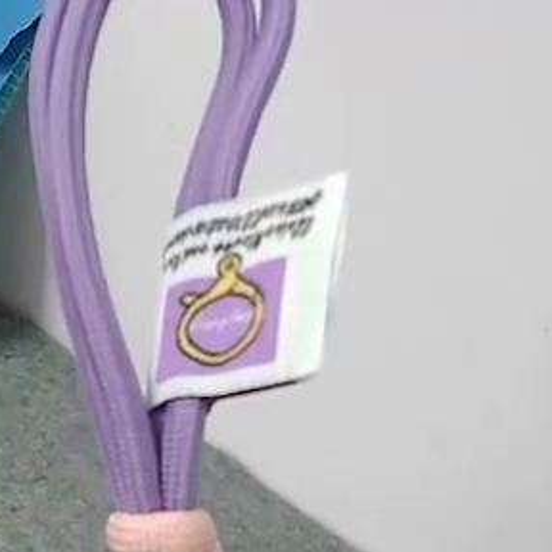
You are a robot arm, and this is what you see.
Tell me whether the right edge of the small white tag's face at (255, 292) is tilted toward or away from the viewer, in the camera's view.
Toward
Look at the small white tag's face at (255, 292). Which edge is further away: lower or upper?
Upper
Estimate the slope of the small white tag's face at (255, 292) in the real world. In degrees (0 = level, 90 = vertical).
52°
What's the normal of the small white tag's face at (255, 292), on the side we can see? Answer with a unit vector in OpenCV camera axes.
x=-0.43, y=-0.32, z=-0.84
